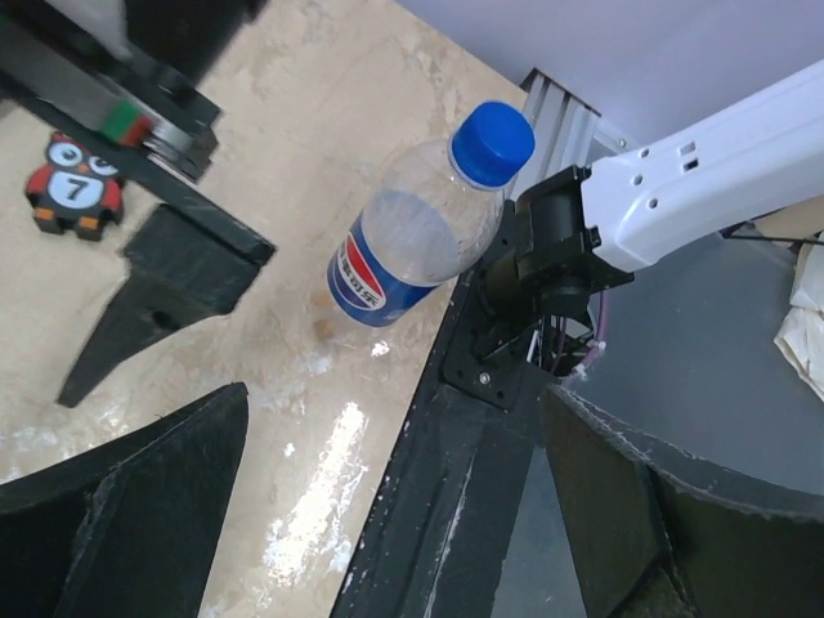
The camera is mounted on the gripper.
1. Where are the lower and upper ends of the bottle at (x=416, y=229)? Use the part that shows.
(x=321, y=339) and (x=518, y=111)
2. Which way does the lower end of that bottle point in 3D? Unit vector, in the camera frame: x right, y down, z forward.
(-0.45, 0.40, 0.80)
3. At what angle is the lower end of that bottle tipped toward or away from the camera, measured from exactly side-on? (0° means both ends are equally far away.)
52 degrees away
